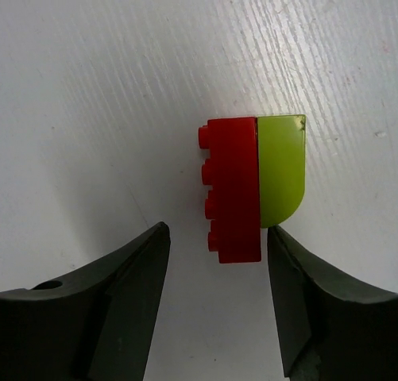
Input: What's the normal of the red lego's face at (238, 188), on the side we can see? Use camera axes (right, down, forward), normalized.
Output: x=-0.12, y=0.22, z=-0.97
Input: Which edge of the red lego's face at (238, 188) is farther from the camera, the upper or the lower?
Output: The lower edge
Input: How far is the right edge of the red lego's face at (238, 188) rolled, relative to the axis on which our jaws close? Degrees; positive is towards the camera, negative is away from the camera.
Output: 1
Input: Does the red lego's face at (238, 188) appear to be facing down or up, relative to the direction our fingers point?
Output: Up
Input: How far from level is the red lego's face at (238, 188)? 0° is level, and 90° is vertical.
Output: 3°
